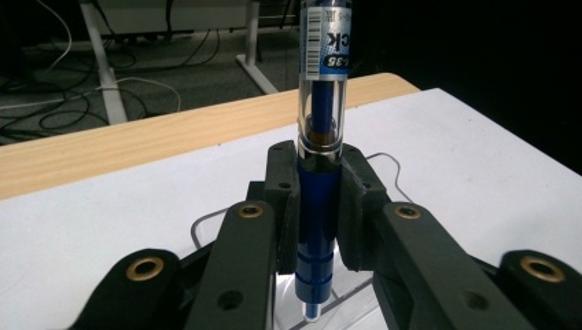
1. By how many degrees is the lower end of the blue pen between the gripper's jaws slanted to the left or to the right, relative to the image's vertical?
To the left by 2 deg
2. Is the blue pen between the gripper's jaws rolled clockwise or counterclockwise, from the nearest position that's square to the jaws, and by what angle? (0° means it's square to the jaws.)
Clockwise by 1 deg
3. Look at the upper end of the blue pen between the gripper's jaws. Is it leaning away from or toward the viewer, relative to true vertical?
Away from the viewer
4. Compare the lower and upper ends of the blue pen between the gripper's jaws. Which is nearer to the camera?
The upper end
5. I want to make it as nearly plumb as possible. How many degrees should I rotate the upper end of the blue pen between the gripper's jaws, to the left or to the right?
Turn it to the right by 18 deg
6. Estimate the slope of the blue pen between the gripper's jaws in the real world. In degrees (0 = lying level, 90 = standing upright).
56 deg
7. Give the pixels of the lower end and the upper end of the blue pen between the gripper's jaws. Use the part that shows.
(x=313, y=321) and (x=326, y=0)
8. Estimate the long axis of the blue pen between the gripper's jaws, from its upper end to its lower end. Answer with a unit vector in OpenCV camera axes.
(-0.02, 0.98, 0.20)
